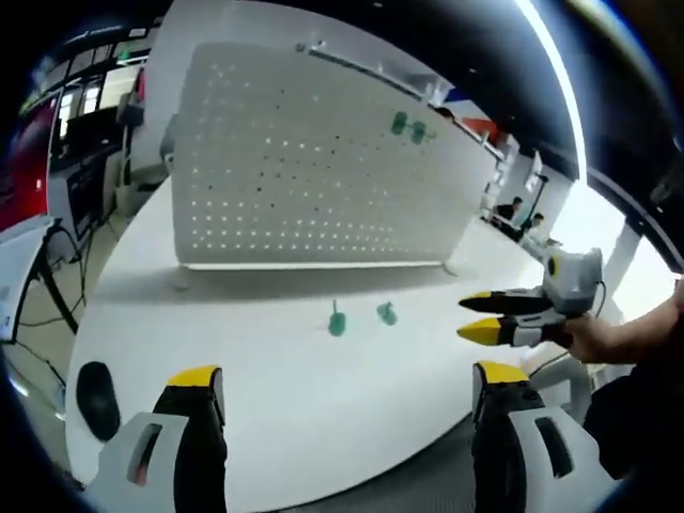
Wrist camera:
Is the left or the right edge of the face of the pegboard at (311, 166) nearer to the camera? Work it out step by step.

Normal (right, down, forward): (0.39, 0.58, -0.71)
Result: left

